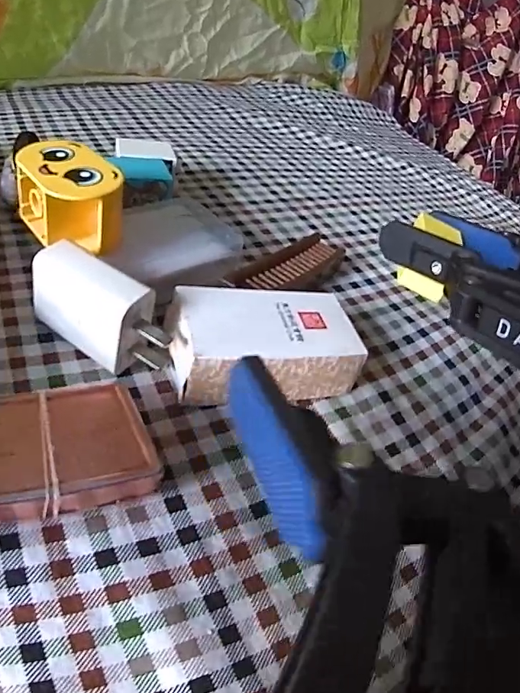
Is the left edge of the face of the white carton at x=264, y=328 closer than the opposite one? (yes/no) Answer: yes
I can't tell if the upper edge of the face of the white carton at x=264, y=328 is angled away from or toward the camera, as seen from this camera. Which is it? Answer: away from the camera
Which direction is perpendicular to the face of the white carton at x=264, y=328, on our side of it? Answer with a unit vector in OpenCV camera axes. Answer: (0.28, -0.69, -0.67)
